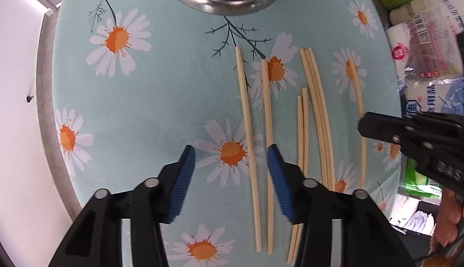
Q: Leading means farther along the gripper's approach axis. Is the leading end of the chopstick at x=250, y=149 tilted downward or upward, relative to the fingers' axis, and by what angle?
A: Up by 74°.
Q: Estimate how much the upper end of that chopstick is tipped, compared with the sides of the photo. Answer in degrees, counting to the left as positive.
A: 6
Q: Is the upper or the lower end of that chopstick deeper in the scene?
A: Lower.
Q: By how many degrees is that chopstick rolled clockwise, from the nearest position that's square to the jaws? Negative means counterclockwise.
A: -7
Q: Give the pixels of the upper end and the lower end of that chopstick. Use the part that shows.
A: x=238, y=45 and x=259, y=251
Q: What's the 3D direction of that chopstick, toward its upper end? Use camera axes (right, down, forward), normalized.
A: (-0.12, -0.98, -0.16)
